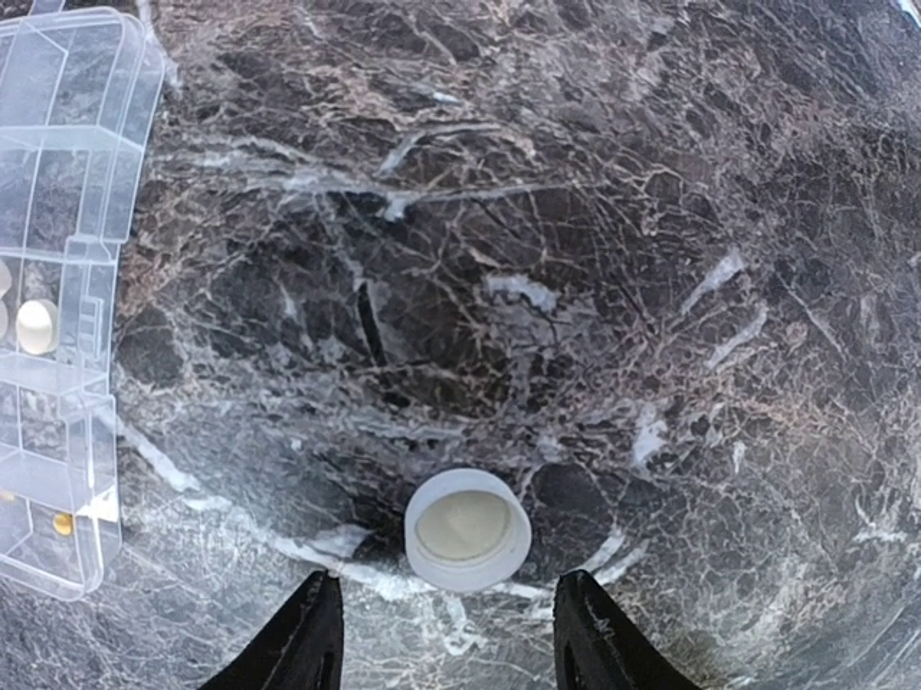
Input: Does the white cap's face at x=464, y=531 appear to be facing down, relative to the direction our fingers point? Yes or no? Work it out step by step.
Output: Normal (right, down, forward): (0.11, 0.11, -0.99)
Fingers: (-0.02, -0.43, 0.90)
Result: no
